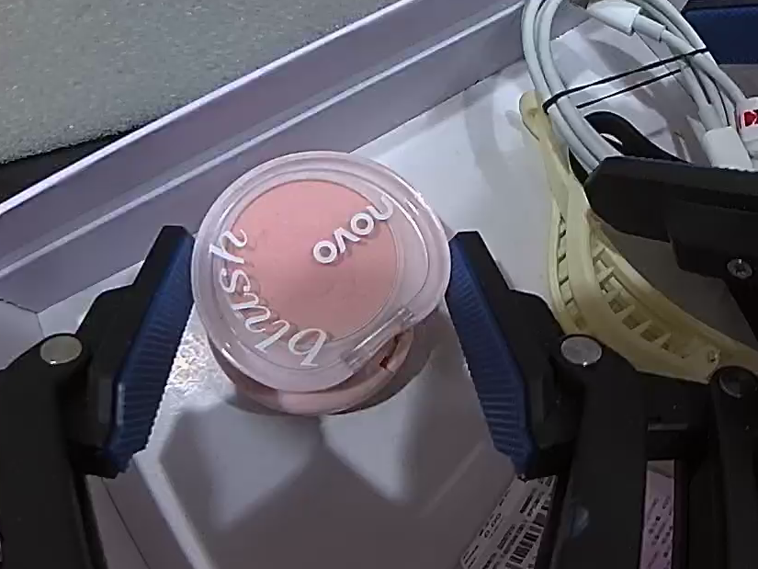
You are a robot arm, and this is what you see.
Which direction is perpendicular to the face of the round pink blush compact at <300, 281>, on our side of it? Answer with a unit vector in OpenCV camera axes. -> x=0.14, y=-0.22, z=-0.97
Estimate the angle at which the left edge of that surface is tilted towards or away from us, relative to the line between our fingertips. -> 1° towards.
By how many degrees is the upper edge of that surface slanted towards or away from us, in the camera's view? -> 13° away.
